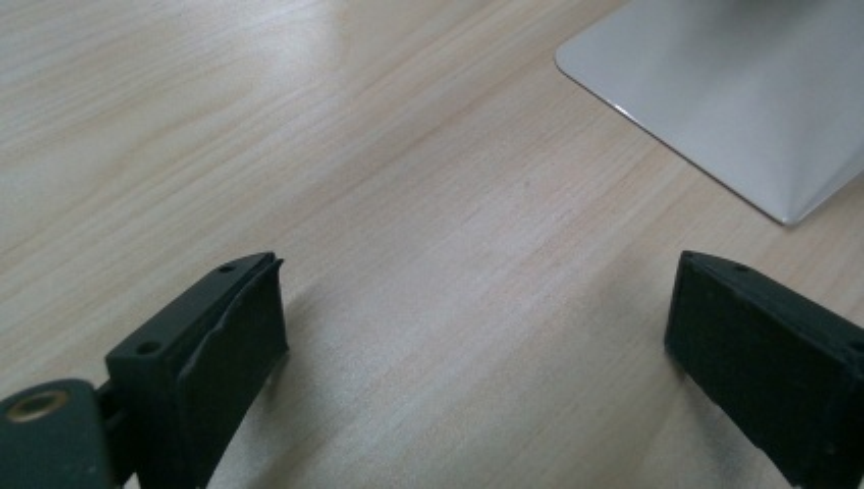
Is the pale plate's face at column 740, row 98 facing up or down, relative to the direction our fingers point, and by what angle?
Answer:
45° up
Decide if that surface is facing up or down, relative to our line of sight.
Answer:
up
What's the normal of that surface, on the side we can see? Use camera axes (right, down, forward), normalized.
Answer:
[0.01, -0.46, -0.89]
